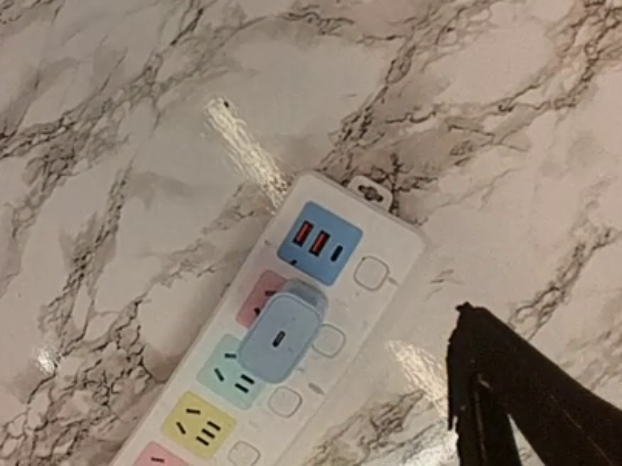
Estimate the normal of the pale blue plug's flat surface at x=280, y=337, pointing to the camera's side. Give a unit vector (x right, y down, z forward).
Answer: x=-0.06, y=0.02, z=-1.00
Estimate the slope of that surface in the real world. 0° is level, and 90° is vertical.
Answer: 3°.
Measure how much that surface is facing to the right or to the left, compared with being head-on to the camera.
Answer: 7° to the left.
